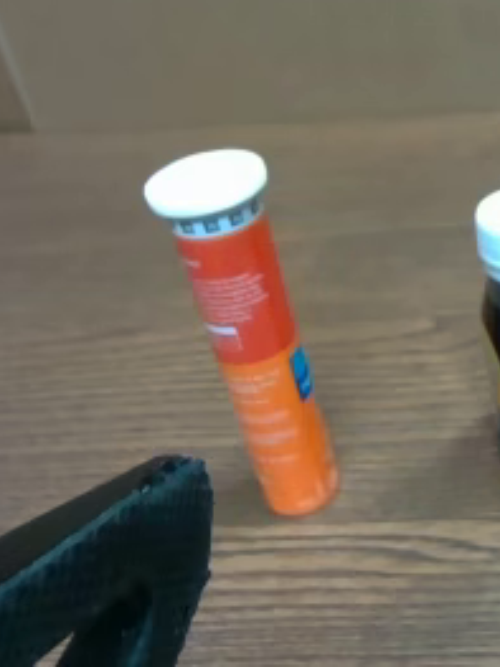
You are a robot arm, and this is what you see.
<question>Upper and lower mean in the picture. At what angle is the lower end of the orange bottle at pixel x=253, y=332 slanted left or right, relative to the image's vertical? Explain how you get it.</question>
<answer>Ends: lower x=310, y=511; upper x=197, y=153
Result: right by 18 deg</answer>
